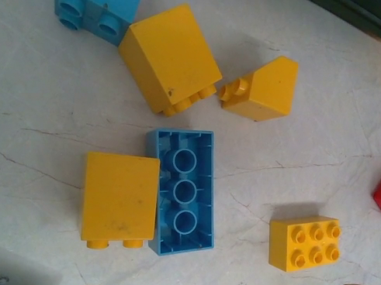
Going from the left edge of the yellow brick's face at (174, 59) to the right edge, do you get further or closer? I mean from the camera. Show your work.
Normal (right, down, forward): [0.36, -0.06, -0.93]
Result: Further
